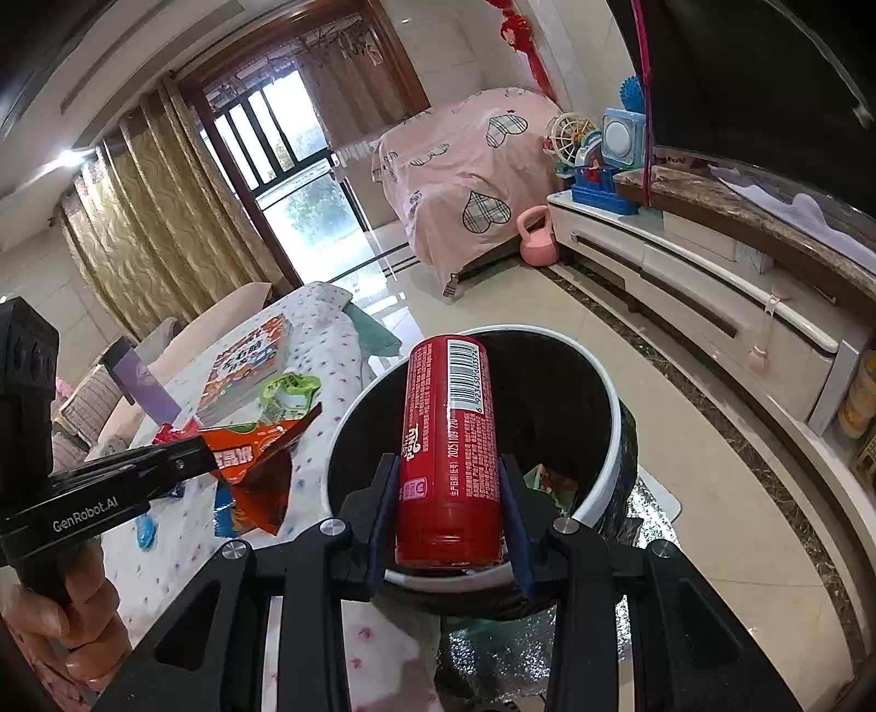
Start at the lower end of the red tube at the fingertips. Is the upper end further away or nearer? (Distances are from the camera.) further away
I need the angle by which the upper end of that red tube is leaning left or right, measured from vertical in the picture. 0°
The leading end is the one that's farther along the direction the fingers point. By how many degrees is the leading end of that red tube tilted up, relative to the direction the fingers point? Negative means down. 37
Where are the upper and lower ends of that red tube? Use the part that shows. (450, 335) and (450, 568)
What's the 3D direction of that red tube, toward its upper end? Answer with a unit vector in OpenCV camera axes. x=0.02, y=-0.75, z=0.66
